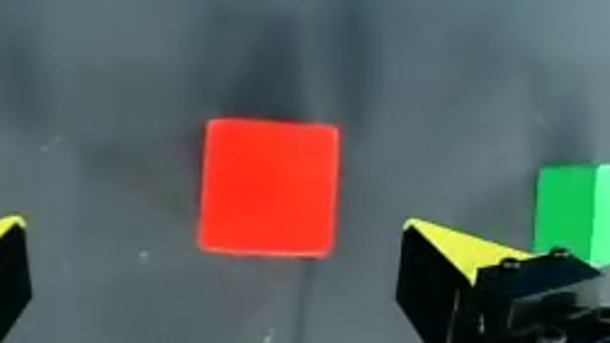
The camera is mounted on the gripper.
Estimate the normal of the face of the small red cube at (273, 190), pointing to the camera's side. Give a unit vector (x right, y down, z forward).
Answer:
[0.18, 0.04, -0.98]
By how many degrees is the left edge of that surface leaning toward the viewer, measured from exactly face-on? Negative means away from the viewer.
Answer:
7
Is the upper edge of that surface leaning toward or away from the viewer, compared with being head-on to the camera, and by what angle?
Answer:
5° toward the viewer
